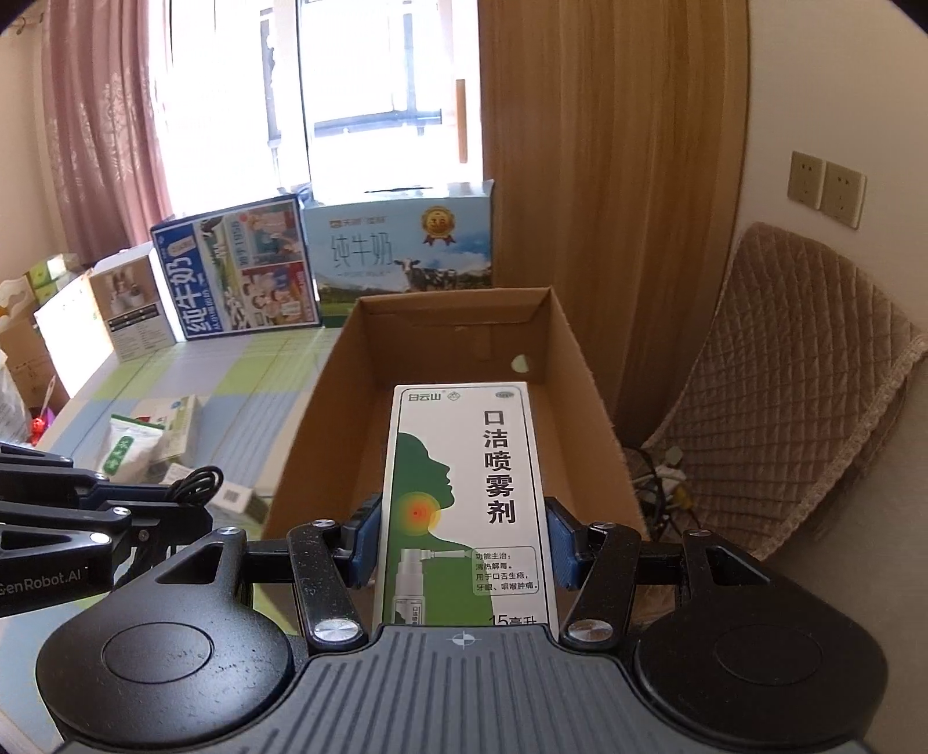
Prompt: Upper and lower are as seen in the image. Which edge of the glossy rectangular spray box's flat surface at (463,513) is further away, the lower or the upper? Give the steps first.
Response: Normal (right, down, forward): x=-0.05, y=-0.70, z=-0.71
Result: Upper

